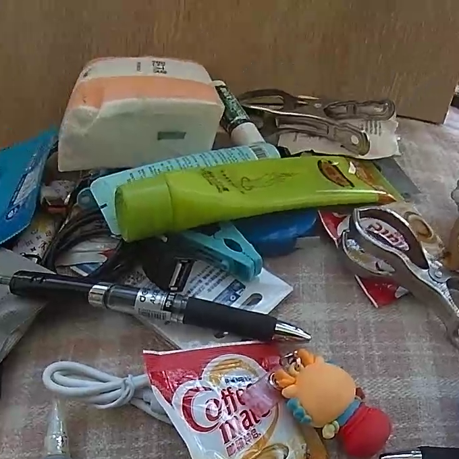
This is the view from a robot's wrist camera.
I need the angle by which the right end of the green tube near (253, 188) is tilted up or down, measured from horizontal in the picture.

Up by 8°.

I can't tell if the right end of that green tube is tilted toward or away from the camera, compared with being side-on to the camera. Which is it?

Away.

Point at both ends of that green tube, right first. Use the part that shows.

(393, 180) and (116, 216)

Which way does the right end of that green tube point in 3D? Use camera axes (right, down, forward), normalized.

x=0.86, y=-0.17, z=0.48

